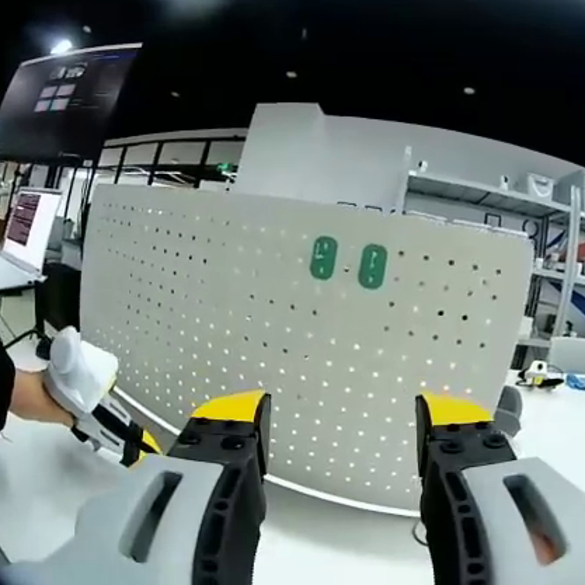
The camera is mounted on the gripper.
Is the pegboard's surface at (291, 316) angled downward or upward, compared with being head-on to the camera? Downward.
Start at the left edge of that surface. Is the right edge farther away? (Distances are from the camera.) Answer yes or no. No.
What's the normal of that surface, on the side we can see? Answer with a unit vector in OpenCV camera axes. x=-0.37, y=0.08, z=-0.93
